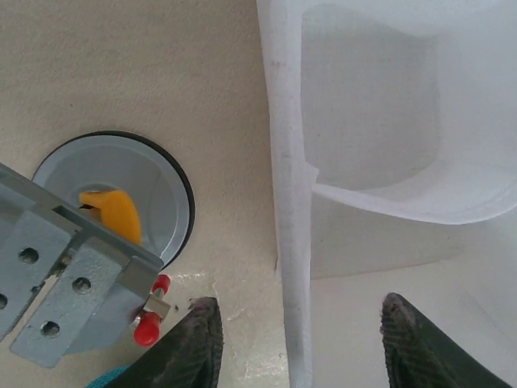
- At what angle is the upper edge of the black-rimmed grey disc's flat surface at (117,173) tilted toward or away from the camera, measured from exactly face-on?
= toward by 2 deg
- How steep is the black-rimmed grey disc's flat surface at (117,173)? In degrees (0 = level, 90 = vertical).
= 7 deg
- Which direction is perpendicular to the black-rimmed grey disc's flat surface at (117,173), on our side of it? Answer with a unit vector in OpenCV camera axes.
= [0.02, 0.09, -1.00]
